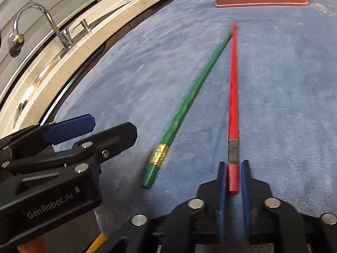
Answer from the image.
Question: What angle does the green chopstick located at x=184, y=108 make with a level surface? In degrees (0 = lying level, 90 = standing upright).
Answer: 1 degree

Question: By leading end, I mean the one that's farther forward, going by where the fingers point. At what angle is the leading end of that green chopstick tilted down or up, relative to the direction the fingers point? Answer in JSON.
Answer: {"direction": "up", "degrees": 42}

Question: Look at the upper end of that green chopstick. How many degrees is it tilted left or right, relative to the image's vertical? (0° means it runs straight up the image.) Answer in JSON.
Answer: {"direction": "right", "degrees": 29}

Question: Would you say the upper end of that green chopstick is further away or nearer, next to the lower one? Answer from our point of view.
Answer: Further away

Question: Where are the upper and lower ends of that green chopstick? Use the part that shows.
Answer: x=231, y=33 and x=144, y=187

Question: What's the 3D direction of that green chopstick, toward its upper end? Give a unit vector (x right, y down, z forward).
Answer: [0.46, -0.81, 0.37]

